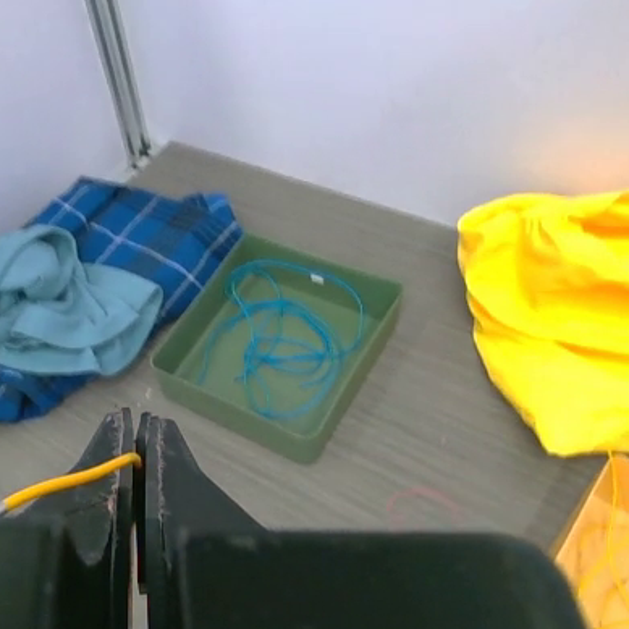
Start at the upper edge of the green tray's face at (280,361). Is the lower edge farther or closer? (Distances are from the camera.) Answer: closer
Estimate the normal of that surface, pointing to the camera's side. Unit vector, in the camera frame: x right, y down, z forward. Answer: [0.00, -0.61, -0.79]
